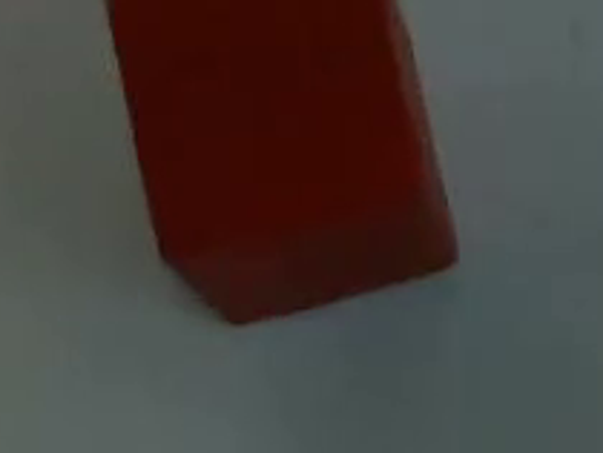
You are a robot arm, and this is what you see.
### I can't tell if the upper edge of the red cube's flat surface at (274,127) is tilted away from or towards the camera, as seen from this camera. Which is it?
away

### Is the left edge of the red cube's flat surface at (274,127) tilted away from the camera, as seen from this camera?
yes

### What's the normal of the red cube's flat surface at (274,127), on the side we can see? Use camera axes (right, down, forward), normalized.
(-0.23, -0.32, -0.92)

